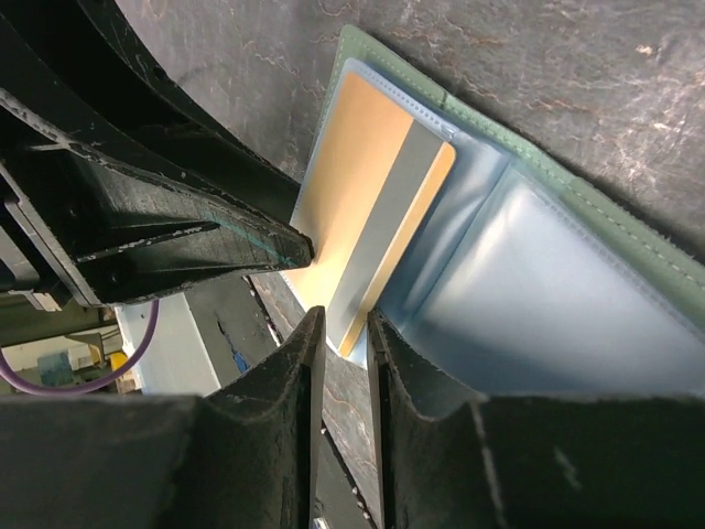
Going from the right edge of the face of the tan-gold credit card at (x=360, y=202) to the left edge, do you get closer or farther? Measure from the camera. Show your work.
Normal (right, down, forward): [-0.79, 0.06, -0.61]
Result: farther

